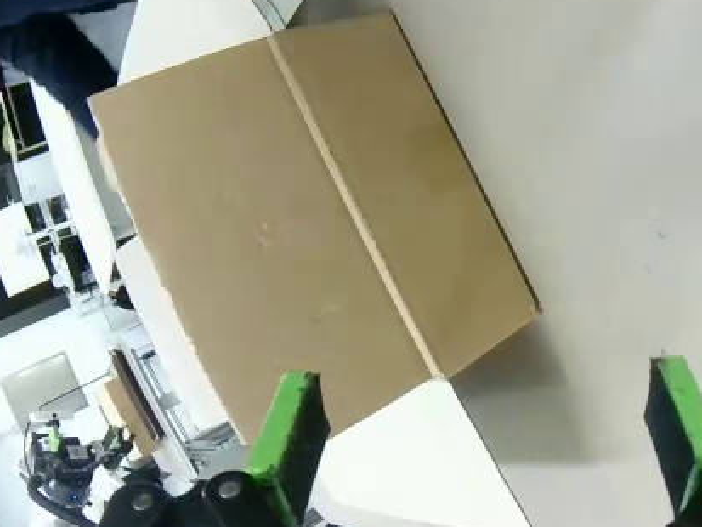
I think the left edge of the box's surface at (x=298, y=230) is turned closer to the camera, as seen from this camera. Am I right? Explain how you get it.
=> Normal (right, down, forward): x=0.22, y=-0.11, z=-0.97
Result: Yes
